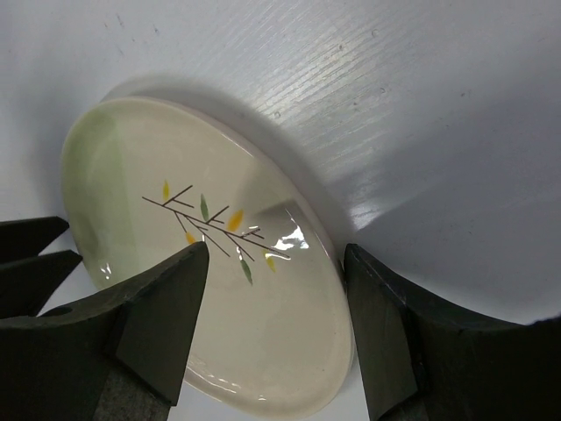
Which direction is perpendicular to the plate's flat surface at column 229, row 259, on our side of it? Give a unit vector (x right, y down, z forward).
(-0.47, 0.43, -0.77)
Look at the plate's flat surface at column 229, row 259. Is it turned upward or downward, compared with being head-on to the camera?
downward
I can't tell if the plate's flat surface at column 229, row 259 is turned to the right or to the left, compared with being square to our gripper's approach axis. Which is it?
to the left
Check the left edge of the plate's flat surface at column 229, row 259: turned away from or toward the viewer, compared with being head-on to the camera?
away from the viewer
